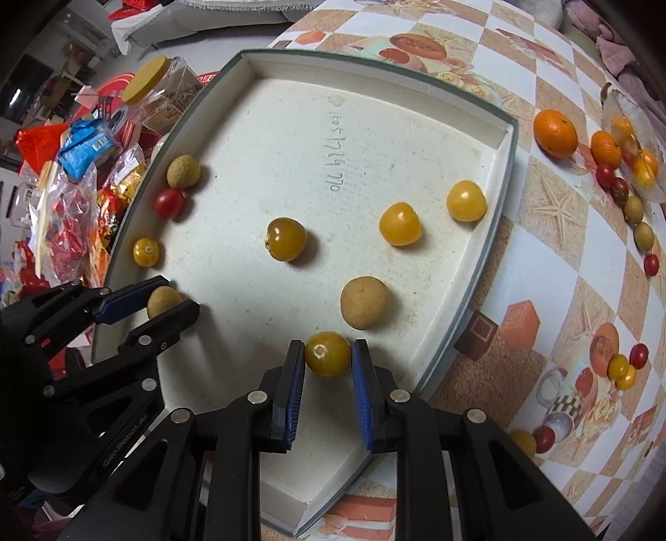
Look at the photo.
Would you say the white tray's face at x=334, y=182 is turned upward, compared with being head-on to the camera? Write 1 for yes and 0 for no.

1

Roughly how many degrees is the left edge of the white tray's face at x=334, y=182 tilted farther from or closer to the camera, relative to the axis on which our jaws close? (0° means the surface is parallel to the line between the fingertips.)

10° farther

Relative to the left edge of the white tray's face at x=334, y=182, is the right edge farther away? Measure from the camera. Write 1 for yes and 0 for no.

0

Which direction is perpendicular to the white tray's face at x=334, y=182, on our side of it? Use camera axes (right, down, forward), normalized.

x=-0.15, y=-0.11, z=-0.98

